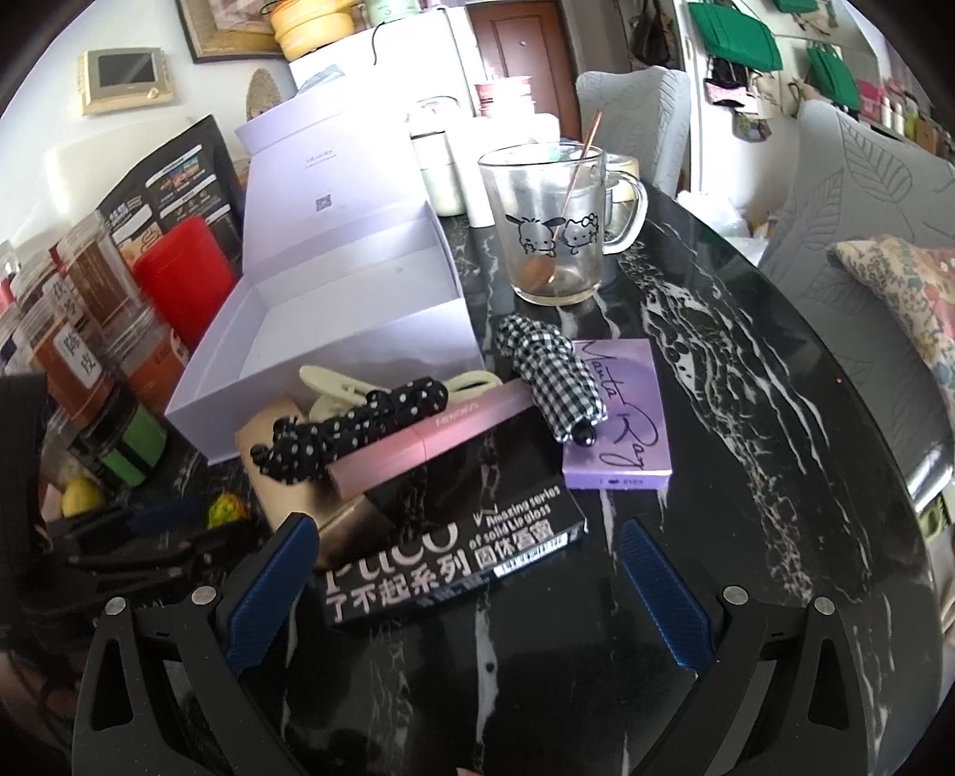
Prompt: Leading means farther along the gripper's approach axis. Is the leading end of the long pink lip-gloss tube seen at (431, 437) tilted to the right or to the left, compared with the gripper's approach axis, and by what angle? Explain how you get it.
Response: Ends: right (530, 389); left (333, 485)
Axis, left to right (right, down, forward): (0.79, -0.35, 0.50)
Fingers: (-0.02, -0.20, 0.98)
Result: right by 56°

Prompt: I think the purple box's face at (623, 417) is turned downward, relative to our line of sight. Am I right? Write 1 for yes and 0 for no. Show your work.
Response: Normal (right, down, forward): (-0.21, -0.68, -0.71)
Result: 0

